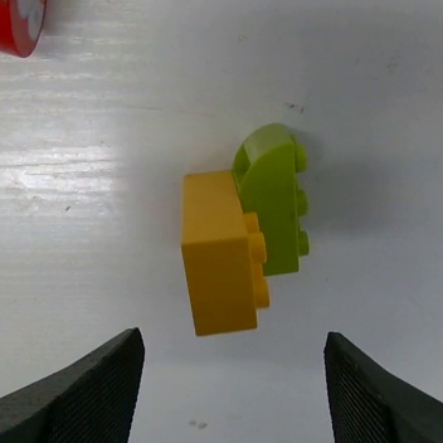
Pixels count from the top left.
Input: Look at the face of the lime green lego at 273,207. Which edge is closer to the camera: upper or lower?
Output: Upper
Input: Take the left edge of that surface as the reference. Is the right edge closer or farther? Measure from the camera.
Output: Farther
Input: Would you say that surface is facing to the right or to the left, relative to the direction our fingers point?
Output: Right
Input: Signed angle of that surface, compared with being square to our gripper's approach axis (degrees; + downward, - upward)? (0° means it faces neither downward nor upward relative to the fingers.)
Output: -23
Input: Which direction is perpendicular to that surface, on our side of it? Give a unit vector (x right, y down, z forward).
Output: [0.08, 0.36, -0.93]
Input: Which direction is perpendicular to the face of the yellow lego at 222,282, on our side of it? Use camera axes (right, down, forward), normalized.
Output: [0.05, 0.35, -0.94]
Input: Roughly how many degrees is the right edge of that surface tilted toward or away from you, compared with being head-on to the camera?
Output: Away by 3 deg
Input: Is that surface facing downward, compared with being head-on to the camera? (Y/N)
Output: Y
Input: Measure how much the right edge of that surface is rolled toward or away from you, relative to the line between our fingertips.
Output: Away by 7 deg
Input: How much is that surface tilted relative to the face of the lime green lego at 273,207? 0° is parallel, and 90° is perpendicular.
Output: 2 deg
